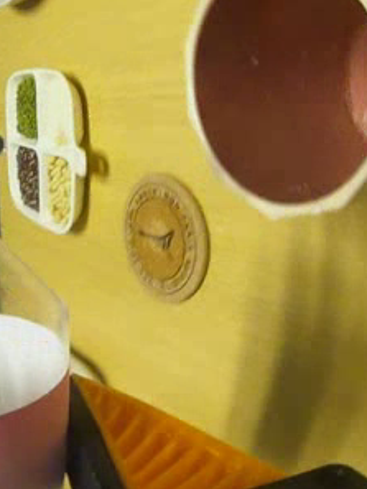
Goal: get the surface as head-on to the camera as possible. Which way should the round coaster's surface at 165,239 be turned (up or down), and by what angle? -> Turn it 5 degrees up
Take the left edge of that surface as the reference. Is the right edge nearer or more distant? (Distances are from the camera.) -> Nearer
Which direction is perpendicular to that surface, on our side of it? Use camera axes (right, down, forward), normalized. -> (-0.76, 0.06, -0.64)
